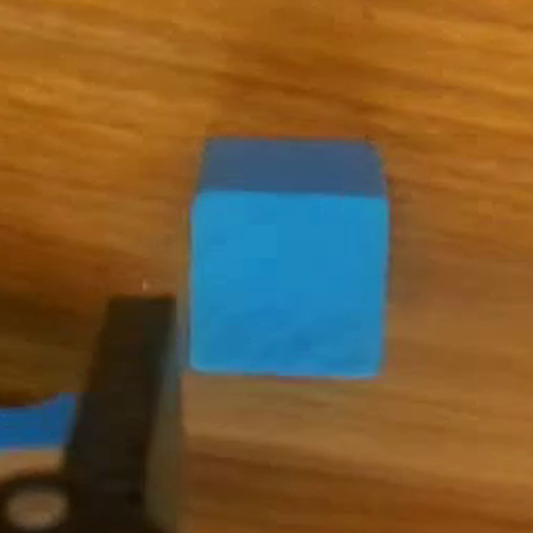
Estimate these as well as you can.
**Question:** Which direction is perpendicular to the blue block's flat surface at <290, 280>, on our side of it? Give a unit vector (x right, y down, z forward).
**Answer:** [-0.02, 0.26, -0.97]

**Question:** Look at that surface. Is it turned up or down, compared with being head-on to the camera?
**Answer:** Down.

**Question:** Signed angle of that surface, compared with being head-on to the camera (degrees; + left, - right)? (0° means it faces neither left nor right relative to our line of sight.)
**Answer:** 1

